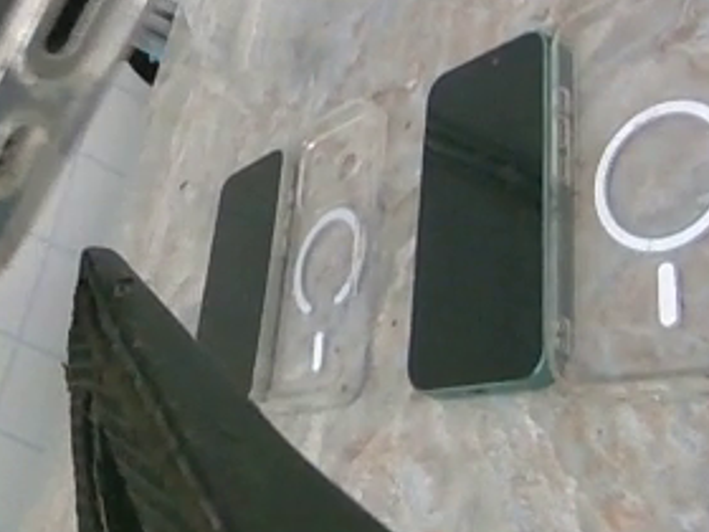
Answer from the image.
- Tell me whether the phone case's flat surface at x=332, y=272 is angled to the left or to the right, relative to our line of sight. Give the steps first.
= Normal (right, down, forward): (-0.78, -0.36, -0.52)
Result: left
